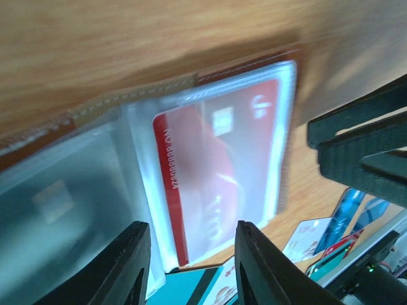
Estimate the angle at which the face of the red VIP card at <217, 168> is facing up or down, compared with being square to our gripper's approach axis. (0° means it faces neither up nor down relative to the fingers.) down by 2 deg
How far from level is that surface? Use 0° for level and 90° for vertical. 3 deg
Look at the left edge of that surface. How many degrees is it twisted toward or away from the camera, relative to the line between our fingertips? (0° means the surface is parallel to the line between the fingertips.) toward by 31 deg
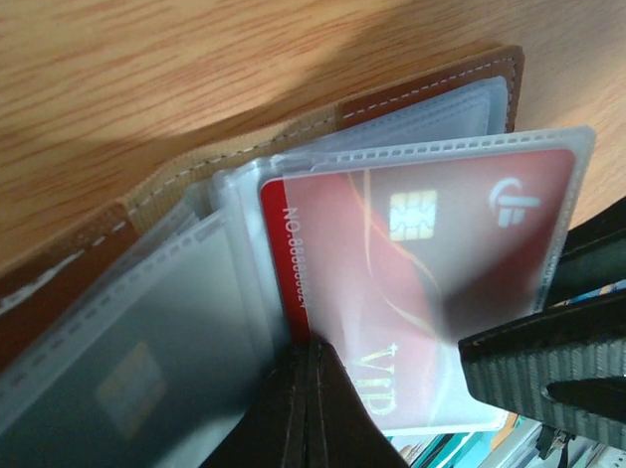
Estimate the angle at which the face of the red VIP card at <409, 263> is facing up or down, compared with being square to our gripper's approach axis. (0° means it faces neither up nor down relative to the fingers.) down by 8 deg
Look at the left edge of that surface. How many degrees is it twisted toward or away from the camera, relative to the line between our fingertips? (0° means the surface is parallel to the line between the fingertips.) toward by 2 deg
